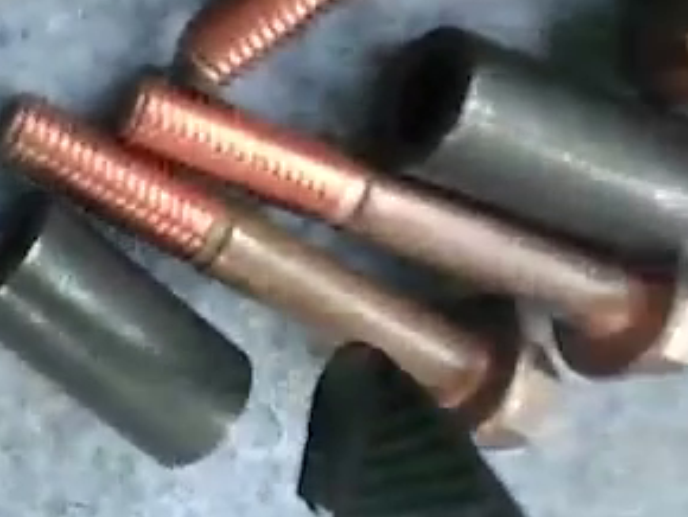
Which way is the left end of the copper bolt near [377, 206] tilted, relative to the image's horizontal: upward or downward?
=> upward
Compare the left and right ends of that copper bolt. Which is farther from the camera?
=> the right end
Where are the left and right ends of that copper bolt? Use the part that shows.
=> [131, 103] and [668, 328]
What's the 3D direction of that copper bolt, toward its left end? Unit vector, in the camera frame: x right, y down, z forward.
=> (-0.83, -0.34, -0.44)
